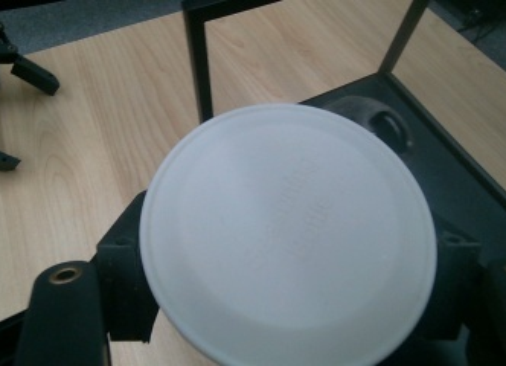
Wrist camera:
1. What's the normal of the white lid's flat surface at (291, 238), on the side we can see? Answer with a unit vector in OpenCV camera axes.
[0.03, -0.43, -0.90]
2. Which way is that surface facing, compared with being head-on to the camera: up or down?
up
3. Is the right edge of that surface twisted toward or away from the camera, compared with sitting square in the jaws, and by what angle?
toward the camera by 1°
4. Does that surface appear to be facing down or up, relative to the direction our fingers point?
up
